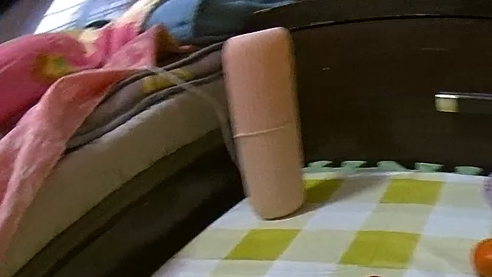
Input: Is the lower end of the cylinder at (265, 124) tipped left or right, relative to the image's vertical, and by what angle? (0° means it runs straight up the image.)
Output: Right by 6 degrees
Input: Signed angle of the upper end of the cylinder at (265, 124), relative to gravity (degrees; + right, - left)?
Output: 3
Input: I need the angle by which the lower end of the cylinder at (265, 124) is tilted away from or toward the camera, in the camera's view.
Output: Away by 12 degrees
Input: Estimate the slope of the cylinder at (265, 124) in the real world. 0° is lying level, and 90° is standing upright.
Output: 87 degrees
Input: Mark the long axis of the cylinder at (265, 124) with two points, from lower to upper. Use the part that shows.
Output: (278, 219) and (257, 31)
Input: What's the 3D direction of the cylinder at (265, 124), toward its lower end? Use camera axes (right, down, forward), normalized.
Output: [0.19, 0.96, 0.22]
